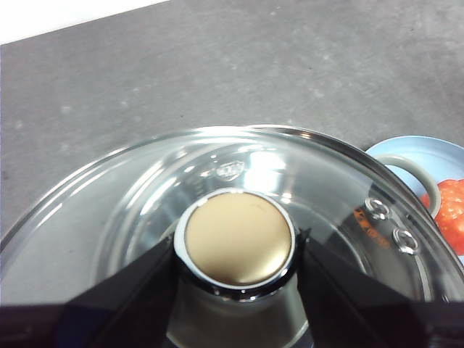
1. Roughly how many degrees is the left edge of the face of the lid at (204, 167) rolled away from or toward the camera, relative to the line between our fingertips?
1° away
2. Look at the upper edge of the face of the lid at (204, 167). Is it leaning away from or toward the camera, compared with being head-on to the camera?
away
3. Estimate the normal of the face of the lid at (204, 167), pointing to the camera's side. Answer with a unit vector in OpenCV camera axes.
(-0.04, -0.42, -0.91)
